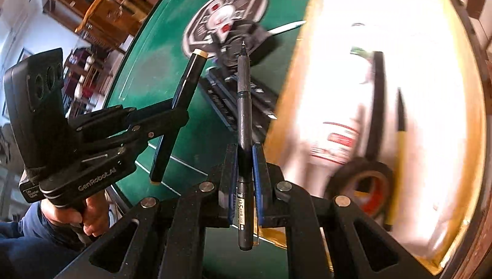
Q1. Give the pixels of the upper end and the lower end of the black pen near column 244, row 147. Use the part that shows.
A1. column 243, row 42 and column 246, row 250

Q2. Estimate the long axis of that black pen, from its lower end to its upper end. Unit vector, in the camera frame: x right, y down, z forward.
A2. x=-0.01, y=-1.00, z=0.05

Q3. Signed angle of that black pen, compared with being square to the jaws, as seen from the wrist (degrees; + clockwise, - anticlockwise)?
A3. -1

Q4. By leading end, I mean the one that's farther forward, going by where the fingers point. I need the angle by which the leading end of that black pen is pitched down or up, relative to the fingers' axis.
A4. 60° up

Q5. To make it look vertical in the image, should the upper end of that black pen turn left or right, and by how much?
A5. Turn it 1° right

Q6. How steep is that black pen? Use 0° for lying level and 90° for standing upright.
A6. 9°

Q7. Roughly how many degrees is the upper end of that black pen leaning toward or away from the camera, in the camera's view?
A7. 1° away from the camera

